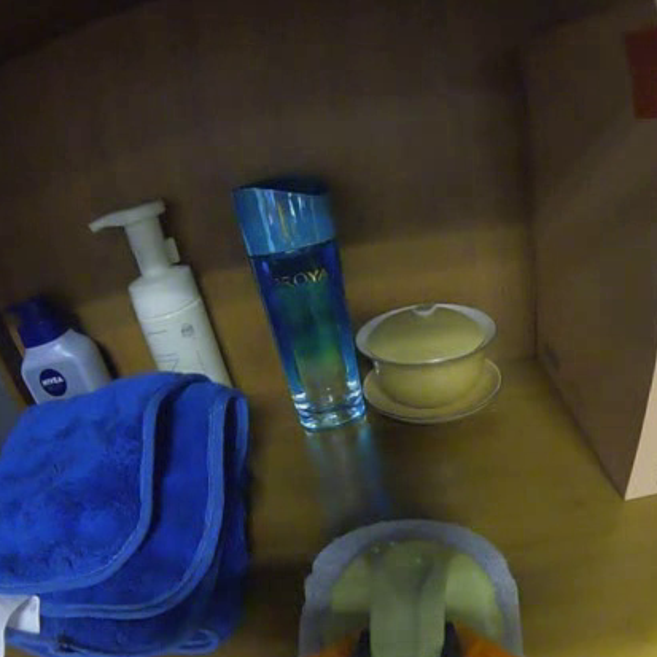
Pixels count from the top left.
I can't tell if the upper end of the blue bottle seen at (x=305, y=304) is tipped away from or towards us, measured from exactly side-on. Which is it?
Towards us.

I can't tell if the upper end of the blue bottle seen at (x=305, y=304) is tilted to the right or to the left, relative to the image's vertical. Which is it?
To the left.

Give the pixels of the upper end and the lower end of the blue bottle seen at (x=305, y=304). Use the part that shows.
(x=278, y=180) and (x=336, y=428)

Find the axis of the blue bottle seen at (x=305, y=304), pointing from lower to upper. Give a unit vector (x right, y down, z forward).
[-0.18, -0.89, -0.42]

